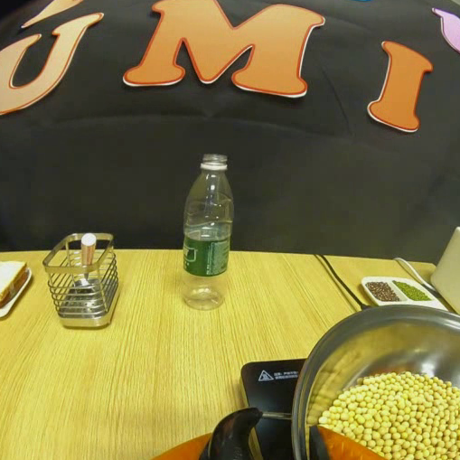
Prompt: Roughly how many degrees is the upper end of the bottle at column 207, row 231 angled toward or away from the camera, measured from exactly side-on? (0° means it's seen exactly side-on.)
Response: Toward by 14 deg.

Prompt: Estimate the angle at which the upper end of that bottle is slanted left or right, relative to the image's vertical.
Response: Right by 6 deg.

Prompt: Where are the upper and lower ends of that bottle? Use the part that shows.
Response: column 217, row 154 and column 201, row 309

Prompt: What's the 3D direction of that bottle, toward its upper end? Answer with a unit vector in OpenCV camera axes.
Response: [0.11, -0.97, -0.20]

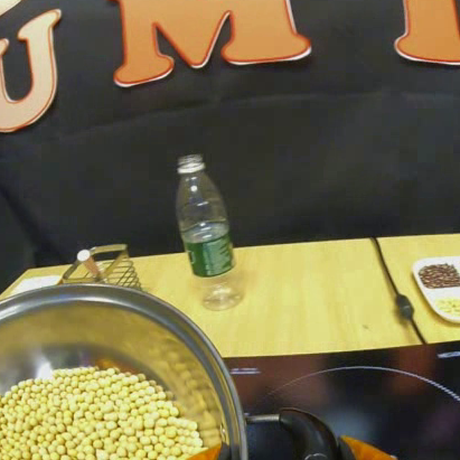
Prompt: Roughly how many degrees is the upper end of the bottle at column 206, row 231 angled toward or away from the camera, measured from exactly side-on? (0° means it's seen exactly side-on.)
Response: Toward by 14 deg.

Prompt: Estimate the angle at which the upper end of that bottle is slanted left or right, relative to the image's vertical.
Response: Left by 13 deg.

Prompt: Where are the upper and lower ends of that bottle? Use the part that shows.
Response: column 190, row 154 and column 225, row 309

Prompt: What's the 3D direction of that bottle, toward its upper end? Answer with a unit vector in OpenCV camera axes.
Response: [-0.17, -0.96, -0.24]

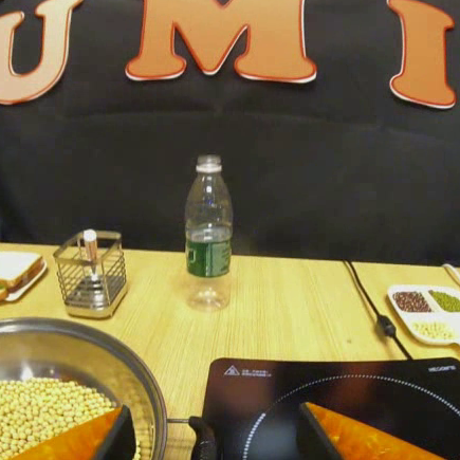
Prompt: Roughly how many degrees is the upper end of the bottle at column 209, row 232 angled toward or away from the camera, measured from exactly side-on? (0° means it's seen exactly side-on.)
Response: Toward by 13 deg.

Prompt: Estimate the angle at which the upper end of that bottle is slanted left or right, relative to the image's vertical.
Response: Left by 1 deg.

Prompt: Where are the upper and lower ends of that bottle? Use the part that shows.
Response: column 208, row 154 and column 210, row 309

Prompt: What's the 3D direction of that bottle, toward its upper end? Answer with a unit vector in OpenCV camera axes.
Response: [0.00, -0.98, -0.21]

